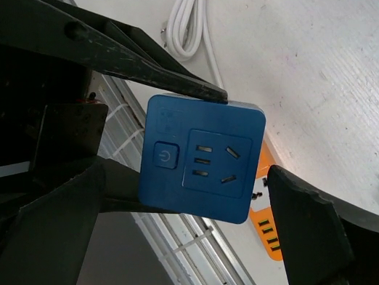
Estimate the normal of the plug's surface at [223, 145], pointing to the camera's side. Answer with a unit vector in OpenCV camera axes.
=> x=-0.18, y=0.16, z=-0.97
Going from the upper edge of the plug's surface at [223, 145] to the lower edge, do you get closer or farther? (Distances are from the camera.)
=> Farther
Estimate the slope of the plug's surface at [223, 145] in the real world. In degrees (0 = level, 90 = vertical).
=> 15 degrees
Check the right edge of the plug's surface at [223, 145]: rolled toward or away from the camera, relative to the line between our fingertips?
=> Toward
